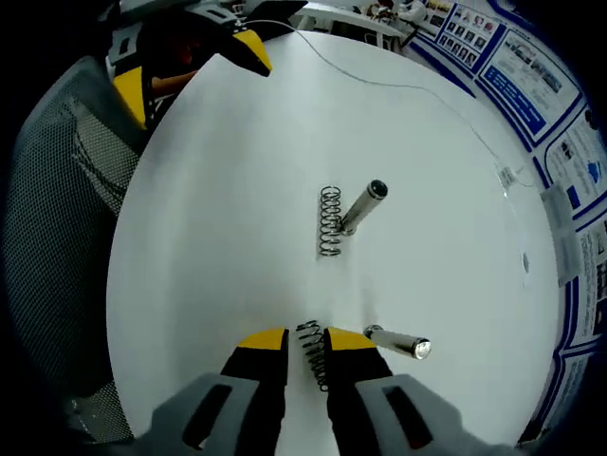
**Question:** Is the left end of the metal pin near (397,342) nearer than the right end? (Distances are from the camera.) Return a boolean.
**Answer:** False

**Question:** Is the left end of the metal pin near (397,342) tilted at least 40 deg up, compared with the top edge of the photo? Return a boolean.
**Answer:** False

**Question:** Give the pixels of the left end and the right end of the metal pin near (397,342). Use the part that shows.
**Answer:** (364,330) and (429,352)

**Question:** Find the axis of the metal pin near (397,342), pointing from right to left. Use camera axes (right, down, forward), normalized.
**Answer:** [-0.13, 0.31, 0.94]

